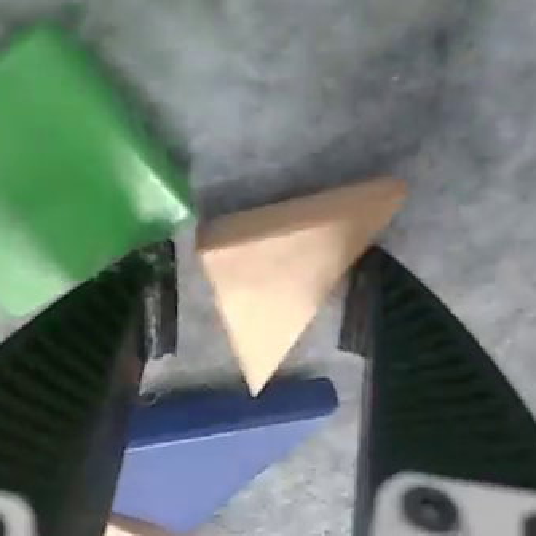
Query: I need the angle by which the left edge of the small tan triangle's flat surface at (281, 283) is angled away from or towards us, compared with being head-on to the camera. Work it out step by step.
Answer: Normal (right, down, forward): x=0.09, y=0.66, z=-0.75
Result: Towards by 8°
